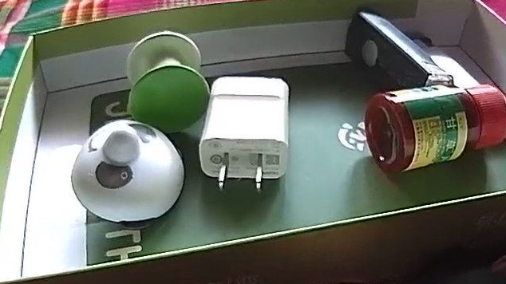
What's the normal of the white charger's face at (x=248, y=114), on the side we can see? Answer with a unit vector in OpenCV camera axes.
[0.02, -0.73, -0.68]
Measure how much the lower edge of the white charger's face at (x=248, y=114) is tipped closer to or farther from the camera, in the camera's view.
Closer by 50 degrees
